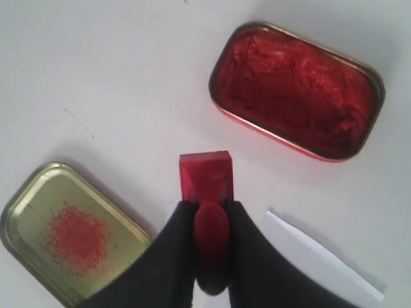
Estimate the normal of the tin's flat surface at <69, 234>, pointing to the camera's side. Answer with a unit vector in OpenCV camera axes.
(-0.12, -0.15, -0.98)
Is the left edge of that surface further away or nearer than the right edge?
further away
